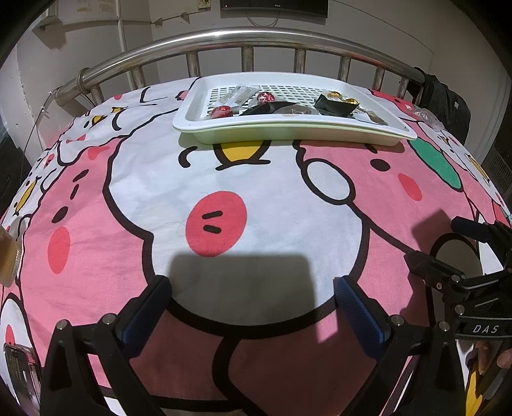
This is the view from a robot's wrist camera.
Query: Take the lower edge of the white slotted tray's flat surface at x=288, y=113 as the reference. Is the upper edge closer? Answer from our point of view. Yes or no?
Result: no
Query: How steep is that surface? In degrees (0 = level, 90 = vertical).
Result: 6 deg
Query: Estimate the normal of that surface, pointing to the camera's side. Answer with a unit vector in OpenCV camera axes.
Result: x=-0.01, y=-0.71, z=-0.70
